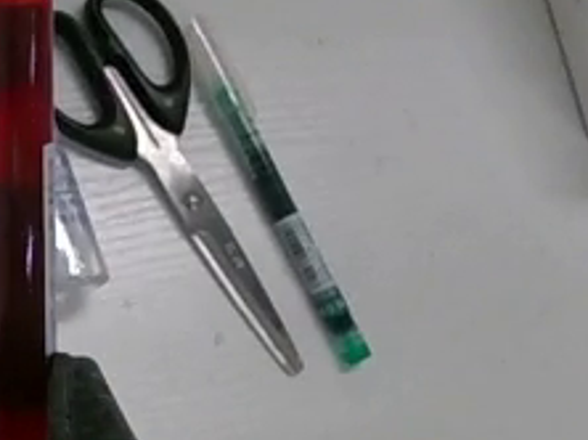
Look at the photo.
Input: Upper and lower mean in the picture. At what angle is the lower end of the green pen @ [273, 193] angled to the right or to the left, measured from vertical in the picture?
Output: 27 deg to the right
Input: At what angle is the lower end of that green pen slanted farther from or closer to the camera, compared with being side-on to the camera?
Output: 9 deg closer to the camera
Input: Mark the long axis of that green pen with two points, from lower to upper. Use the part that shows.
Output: [359, 365] and [186, 22]
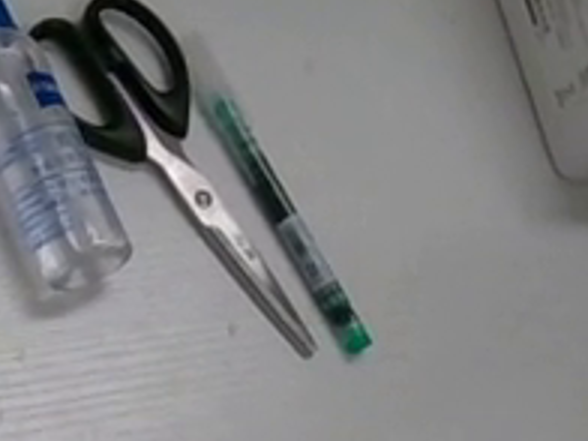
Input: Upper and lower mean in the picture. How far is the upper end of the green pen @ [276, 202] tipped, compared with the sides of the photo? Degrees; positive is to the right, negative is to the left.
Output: -29
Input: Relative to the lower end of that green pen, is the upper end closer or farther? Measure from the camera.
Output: Farther
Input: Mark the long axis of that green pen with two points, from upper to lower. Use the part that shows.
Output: [186, 44] and [360, 352]
